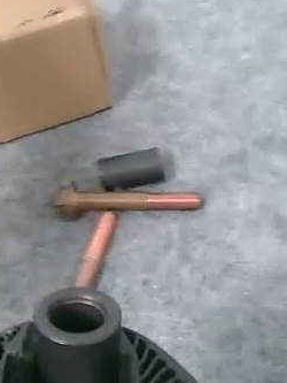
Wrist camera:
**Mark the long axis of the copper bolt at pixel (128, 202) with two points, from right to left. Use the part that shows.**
(202, 201) and (55, 202)

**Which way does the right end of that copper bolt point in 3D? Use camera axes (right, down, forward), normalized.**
(1.00, -0.01, -0.07)

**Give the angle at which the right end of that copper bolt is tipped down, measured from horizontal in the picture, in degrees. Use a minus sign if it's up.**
-1

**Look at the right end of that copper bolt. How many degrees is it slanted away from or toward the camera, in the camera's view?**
6 degrees toward.

